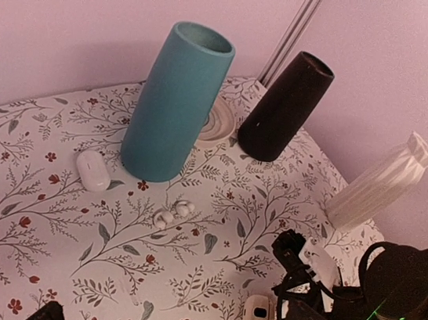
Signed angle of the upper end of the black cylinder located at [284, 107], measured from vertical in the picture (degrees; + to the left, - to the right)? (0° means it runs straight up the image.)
-37
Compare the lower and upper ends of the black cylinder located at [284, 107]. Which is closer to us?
The upper end.
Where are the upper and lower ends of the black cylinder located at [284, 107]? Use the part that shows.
[320, 60] and [248, 154]
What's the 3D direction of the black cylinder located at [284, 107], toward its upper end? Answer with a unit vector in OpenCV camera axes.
(0.44, -0.63, -0.64)
